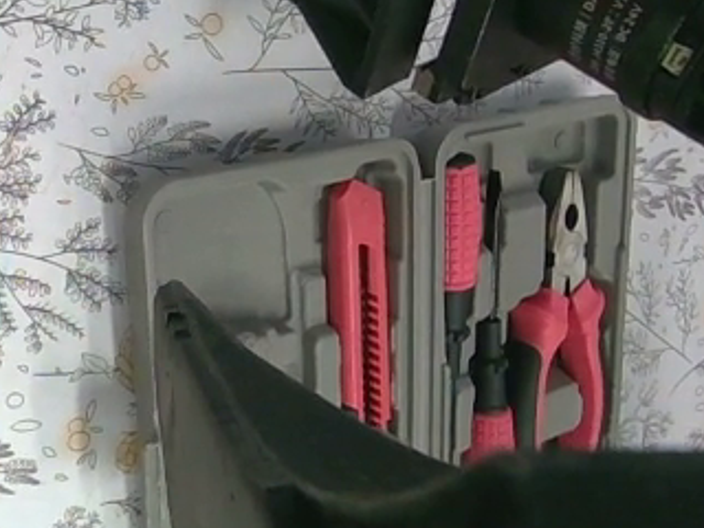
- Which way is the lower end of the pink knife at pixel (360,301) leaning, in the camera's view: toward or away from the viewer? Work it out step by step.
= Ends: lower (367,427); upper (353,179)
Axis, upper to lower (right, down, forward): (0.05, 0.95, 0.32)
Result: away
